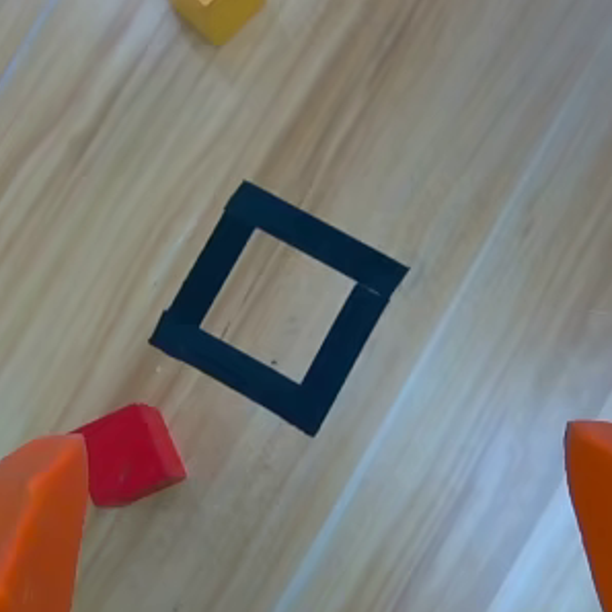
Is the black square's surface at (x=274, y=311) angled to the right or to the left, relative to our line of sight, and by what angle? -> to the left by 7 degrees
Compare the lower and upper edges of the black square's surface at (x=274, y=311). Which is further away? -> the upper edge
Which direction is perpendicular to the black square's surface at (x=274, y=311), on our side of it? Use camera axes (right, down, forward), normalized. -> x=-0.09, y=-0.22, z=-0.97
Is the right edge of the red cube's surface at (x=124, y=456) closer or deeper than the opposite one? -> closer
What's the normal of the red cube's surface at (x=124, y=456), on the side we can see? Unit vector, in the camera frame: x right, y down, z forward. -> x=-0.09, y=-0.20, z=-0.97
